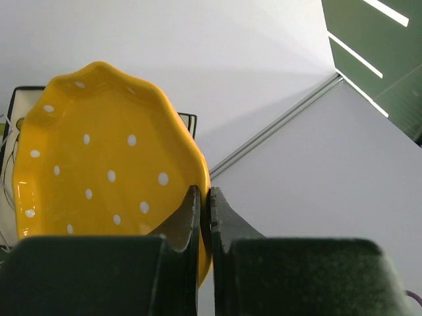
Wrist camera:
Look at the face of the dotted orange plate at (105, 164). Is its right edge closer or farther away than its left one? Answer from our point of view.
closer

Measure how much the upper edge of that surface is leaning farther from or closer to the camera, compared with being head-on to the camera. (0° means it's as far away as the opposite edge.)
3° farther from the camera

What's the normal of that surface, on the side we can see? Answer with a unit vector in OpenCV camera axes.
(-0.40, -0.06, -0.91)

